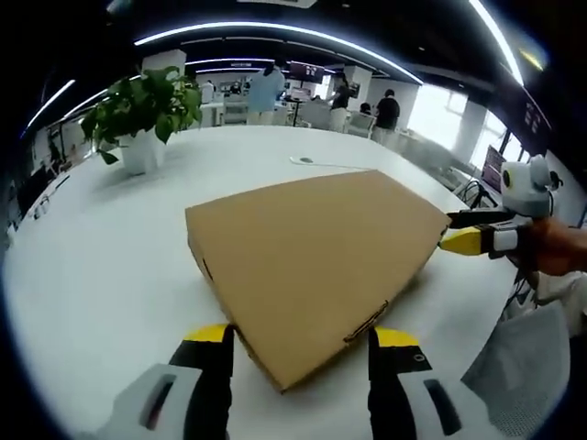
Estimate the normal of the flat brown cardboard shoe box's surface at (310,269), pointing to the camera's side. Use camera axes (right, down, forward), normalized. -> x=0.15, y=-0.77, z=-0.61
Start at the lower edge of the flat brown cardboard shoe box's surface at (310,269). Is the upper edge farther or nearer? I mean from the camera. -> Farther.
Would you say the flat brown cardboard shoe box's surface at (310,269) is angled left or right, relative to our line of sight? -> Right.
